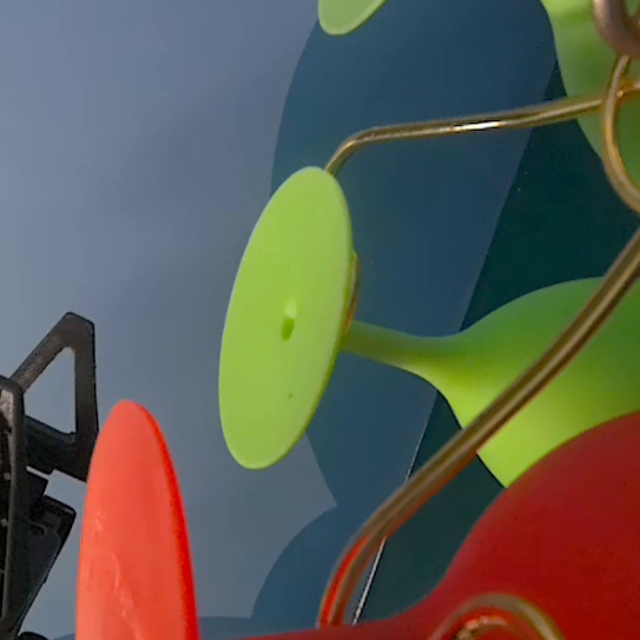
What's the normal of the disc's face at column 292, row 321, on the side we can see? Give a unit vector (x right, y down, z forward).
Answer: x=-0.89, y=-0.22, z=-0.41
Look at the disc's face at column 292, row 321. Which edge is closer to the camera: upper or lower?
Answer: the lower edge
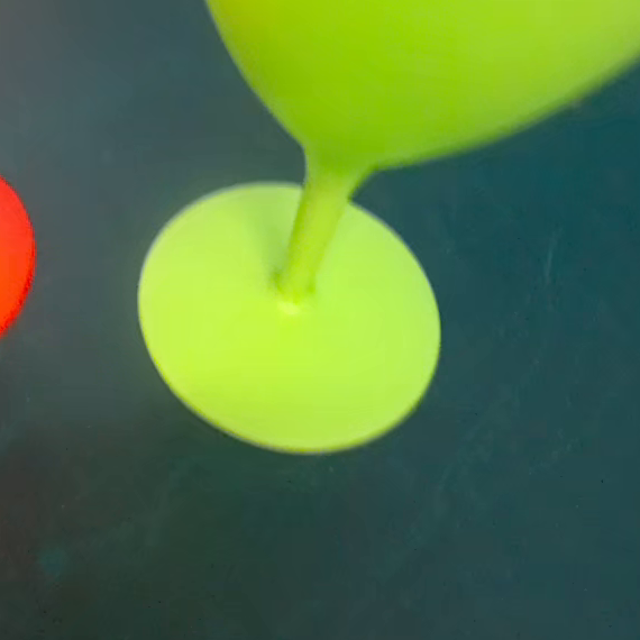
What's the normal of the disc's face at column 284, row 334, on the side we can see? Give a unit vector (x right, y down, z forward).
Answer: x=0.24, y=-0.50, z=-0.83
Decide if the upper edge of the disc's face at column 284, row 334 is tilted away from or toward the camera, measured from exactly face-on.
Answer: away from the camera
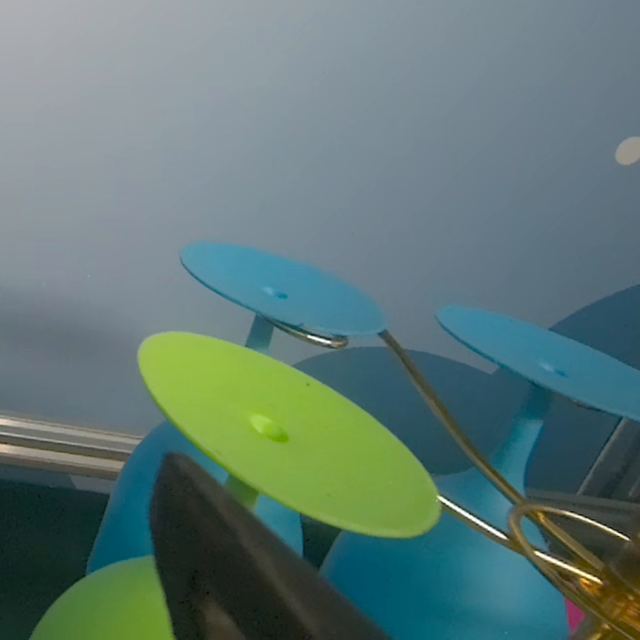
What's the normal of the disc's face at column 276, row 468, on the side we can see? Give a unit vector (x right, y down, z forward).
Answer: x=0.39, y=-0.87, z=-0.30
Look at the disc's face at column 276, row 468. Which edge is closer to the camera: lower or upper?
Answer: the lower edge
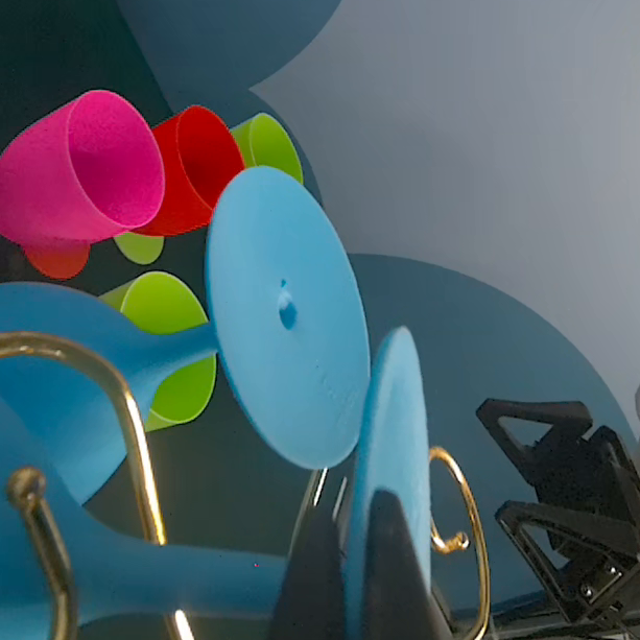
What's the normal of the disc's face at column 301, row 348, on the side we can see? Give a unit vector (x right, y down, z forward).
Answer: x=0.82, y=-0.28, z=-0.50
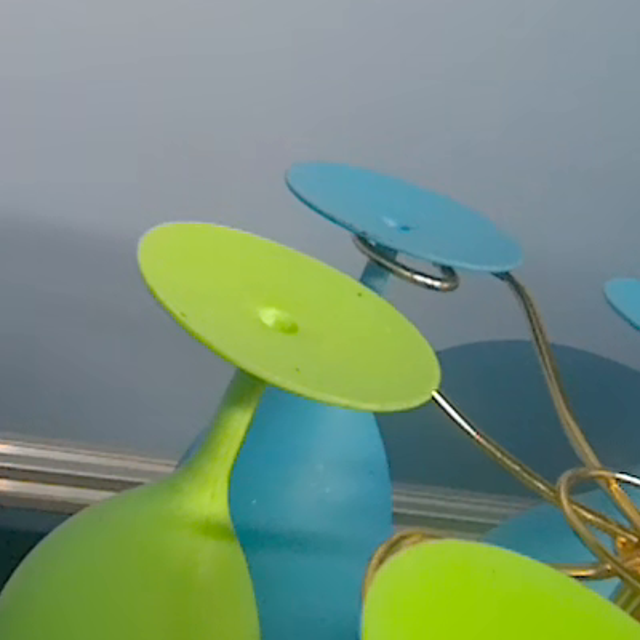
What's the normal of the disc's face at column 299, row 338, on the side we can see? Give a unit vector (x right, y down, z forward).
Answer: x=0.42, y=-0.82, z=-0.40
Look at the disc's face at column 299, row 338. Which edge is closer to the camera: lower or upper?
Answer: the lower edge
